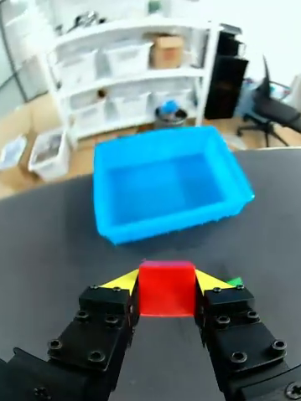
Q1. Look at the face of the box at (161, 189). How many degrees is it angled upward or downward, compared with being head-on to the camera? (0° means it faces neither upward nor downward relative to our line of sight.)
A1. upward by 30°

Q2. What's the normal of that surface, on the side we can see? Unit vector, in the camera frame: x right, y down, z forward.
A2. (-0.04, -0.45, -0.89)

